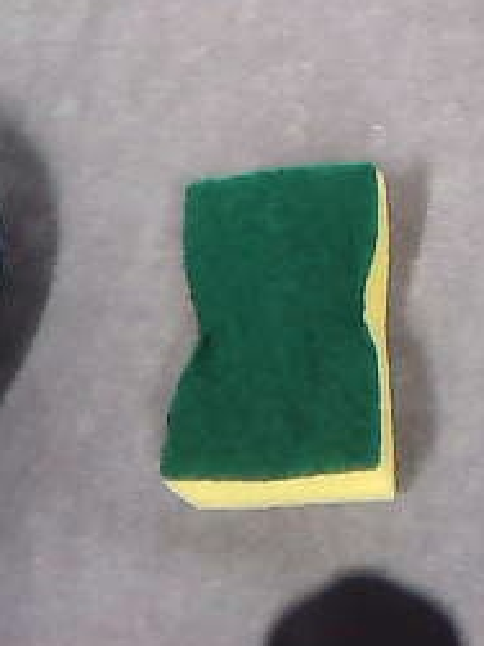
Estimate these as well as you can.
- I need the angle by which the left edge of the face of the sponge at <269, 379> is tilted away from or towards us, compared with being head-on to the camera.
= 16° away
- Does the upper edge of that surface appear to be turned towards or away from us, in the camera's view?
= Away
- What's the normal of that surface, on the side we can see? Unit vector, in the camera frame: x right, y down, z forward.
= [-0.29, -0.33, -0.90]
